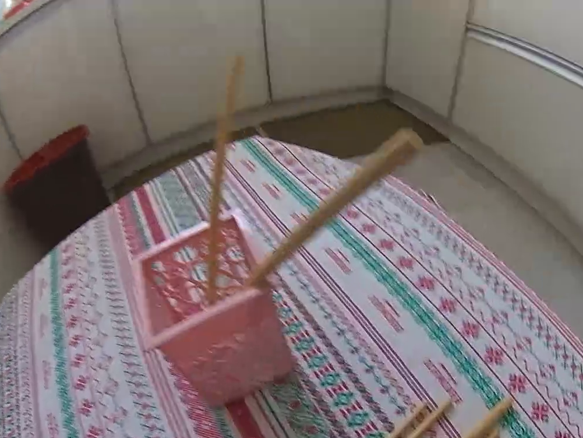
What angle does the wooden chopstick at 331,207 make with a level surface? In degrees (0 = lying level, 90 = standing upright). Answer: 51°
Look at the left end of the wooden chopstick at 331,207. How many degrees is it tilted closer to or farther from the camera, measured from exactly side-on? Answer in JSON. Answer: {"direction": "farther", "degrees": 46}
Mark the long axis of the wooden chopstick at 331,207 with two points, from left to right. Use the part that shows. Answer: 249,286 and 419,137
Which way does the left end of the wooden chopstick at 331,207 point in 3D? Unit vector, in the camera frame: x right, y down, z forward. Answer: [-0.47, 0.50, 0.73]
